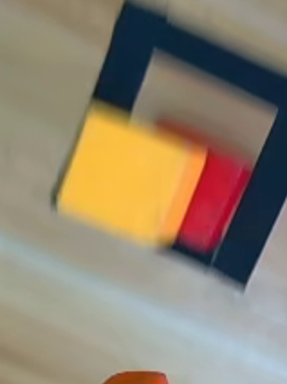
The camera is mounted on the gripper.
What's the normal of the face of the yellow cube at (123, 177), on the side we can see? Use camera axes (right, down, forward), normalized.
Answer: [-0.28, 0.04, -0.96]
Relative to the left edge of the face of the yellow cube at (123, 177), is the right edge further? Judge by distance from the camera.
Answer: No.
